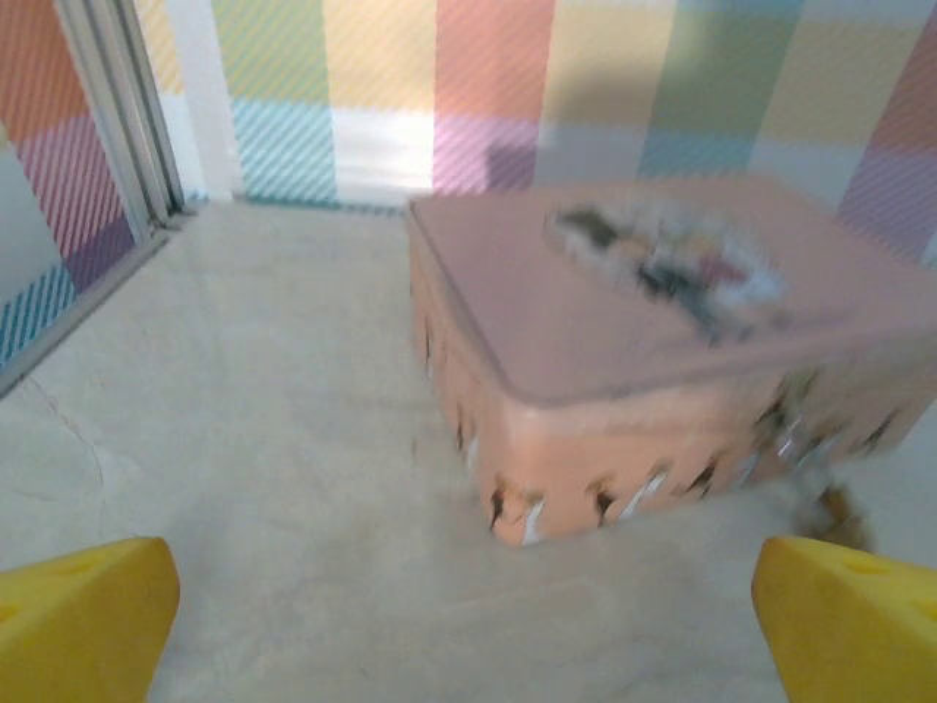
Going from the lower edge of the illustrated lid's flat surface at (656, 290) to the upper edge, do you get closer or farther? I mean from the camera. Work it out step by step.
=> Normal (right, down, forward): (0.05, -0.77, -0.64)
Result: Farther.
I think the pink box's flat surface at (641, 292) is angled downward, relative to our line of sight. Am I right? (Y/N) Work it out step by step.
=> Normal (right, down, forward): (0.05, -0.77, -0.64)
Result: N
